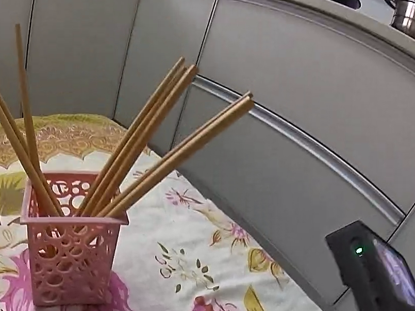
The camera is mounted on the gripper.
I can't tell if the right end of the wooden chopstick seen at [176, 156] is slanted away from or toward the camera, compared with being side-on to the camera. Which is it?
Toward the camera.
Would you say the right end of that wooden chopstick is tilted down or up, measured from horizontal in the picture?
Up.
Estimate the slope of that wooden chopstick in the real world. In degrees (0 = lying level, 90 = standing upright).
58 degrees.
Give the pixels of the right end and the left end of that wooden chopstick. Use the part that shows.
[253, 97] and [102, 221]
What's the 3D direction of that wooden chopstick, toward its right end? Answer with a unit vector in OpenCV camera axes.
[0.77, -0.62, -0.14]
